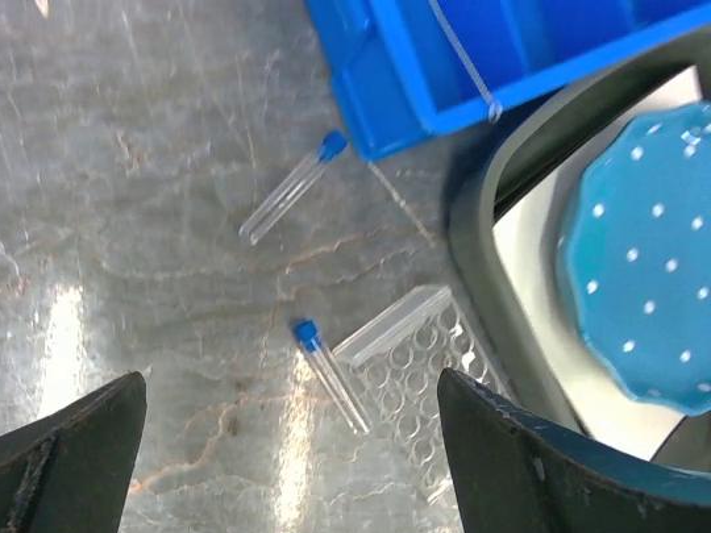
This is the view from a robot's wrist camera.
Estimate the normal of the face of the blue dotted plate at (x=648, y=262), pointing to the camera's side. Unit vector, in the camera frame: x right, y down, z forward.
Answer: (0.34, -0.07, -0.94)
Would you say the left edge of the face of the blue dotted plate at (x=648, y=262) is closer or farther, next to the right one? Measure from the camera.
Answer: Closer
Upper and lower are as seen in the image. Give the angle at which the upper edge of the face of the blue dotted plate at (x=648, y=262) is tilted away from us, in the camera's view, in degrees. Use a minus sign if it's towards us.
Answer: 4
